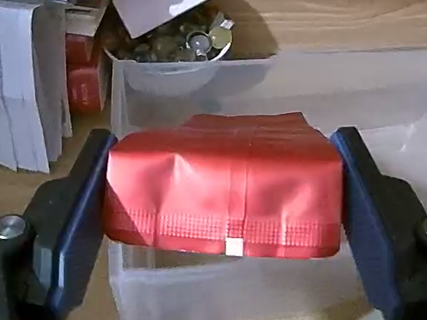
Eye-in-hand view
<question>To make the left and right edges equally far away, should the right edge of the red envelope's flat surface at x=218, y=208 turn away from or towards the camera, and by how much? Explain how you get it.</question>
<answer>Normal (right, down, forward): (-0.09, 0.04, -1.00)
Result: turn it away from the camera by 5 degrees</answer>
